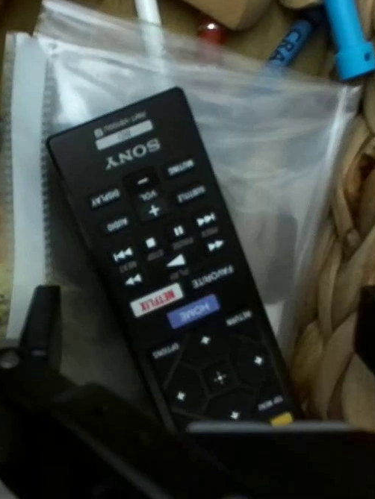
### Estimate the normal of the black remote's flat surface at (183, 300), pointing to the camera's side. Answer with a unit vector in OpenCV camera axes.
x=0.36, y=0.05, z=-0.93

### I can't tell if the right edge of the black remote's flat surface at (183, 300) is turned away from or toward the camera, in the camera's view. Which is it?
Away from the camera.

